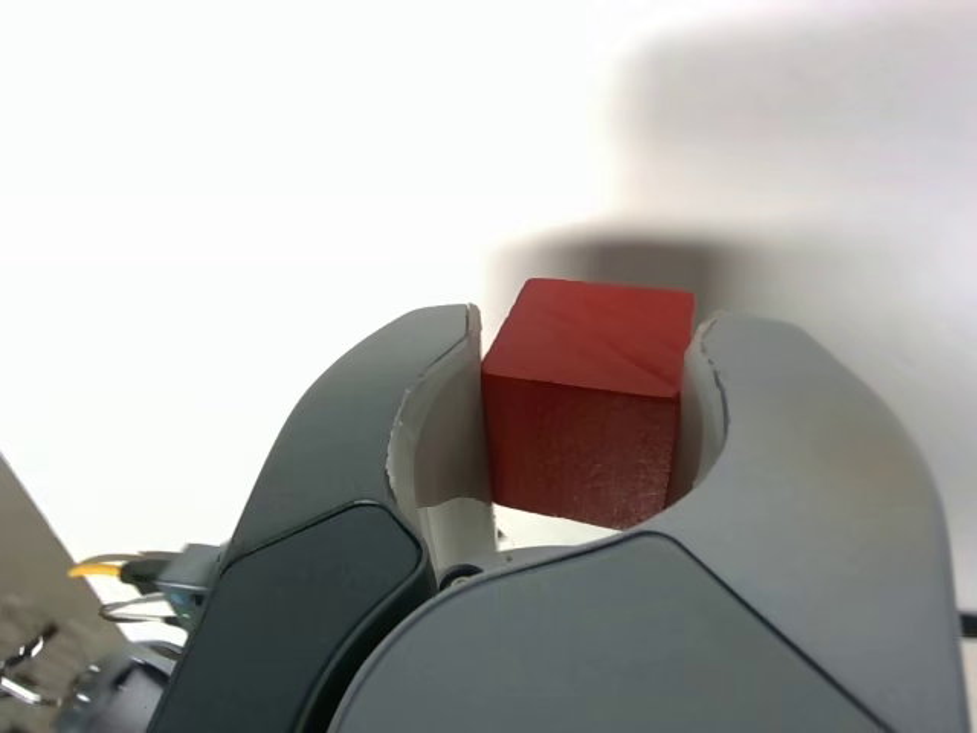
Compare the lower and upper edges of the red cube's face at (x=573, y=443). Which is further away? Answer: the lower edge
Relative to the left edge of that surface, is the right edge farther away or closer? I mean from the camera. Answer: closer
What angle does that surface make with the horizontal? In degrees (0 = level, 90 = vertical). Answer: 2°
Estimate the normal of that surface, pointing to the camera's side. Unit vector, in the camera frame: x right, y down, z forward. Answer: (-0.26, 0.49, -0.83)
